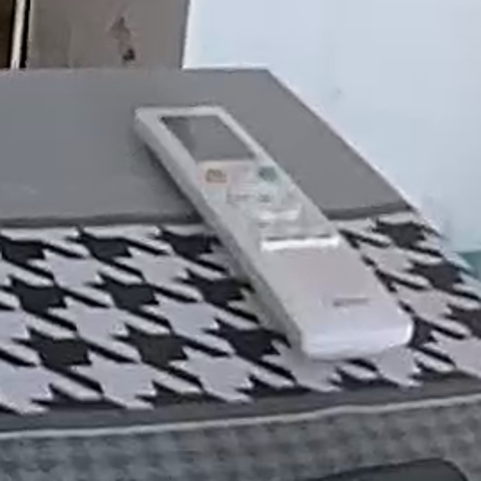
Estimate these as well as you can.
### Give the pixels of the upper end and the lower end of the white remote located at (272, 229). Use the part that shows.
(151, 92) and (385, 372)

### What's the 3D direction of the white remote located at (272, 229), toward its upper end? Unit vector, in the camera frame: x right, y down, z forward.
[-0.41, -0.49, 0.77]

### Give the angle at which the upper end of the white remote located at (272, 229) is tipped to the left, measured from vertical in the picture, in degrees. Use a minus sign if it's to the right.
40

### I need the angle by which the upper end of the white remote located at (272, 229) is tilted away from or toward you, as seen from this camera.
away from me by 51°

